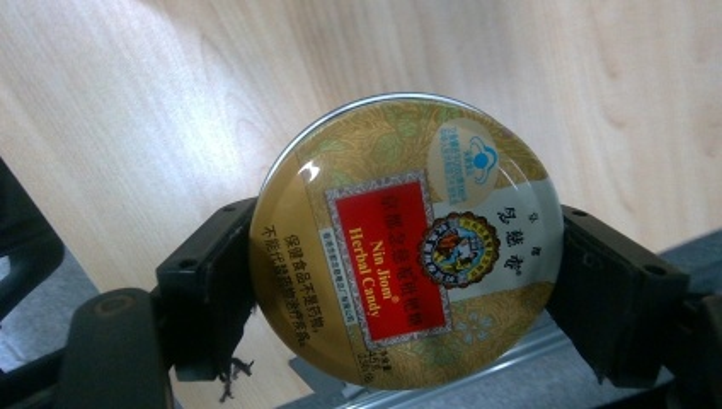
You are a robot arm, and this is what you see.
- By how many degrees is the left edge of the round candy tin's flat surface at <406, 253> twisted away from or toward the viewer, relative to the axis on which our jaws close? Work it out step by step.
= Normal (right, down, forward): [0.02, 0.25, -0.97]
Line between the fingertips: [1.00, 0.01, 0.01]
Result: 1° toward
